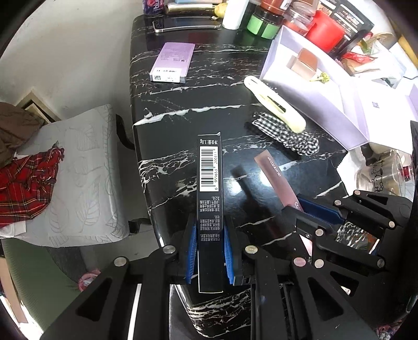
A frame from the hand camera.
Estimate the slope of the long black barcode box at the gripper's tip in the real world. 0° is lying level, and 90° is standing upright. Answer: 1 degree
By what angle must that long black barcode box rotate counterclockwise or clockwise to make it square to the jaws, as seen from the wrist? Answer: turn it 1 degree clockwise
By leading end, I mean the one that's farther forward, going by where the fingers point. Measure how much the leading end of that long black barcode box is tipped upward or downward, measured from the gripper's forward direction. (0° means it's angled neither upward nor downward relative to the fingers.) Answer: 64 degrees upward
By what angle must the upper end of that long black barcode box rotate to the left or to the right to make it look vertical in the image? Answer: 0 degrees
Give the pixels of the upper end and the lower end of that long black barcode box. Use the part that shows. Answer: column 209, row 132 and column 210, row 293
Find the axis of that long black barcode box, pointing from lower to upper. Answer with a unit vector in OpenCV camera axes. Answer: (-0.01, -0.98, 0.22)
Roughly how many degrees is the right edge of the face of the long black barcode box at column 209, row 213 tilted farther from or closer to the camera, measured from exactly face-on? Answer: 3 degrees farther from the camera
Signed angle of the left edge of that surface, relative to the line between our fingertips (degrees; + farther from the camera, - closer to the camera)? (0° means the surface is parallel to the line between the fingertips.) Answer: -2
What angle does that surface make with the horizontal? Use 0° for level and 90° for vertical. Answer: 7 degrees
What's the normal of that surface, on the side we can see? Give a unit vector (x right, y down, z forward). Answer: (0.04, -0.22, -0.97)
